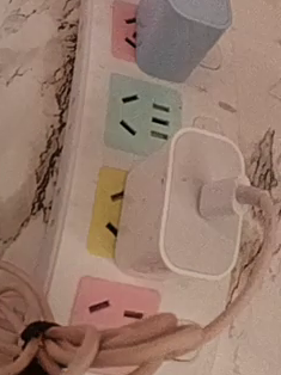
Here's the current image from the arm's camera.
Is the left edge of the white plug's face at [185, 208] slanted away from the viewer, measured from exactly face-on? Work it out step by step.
Normal (right, down, forward): (0.36, -0.22, -0.91)
Result: Nope
